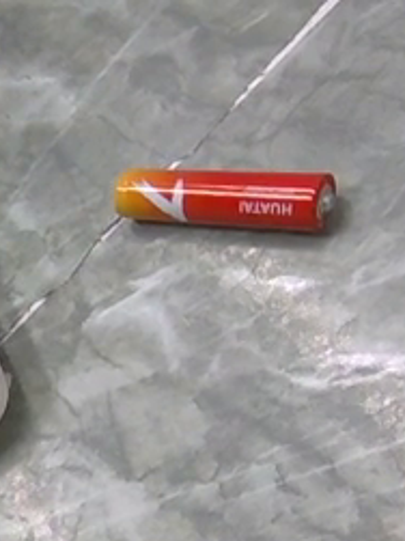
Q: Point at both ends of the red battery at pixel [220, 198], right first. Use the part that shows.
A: [334, 203] and [114, 193]
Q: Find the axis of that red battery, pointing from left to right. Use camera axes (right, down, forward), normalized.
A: x=0.89, y=0.14, z=-0.44
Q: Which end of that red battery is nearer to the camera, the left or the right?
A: Right.
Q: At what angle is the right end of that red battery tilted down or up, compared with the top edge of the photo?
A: Down by 3 degrees.
